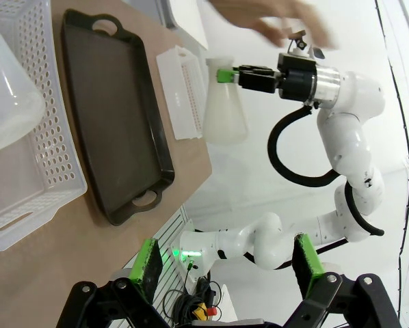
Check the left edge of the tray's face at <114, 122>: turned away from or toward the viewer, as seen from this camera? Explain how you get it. Normal (right, down, forward): x=0.93, y=-0.18, z=-0.31
Result: toward the viewer
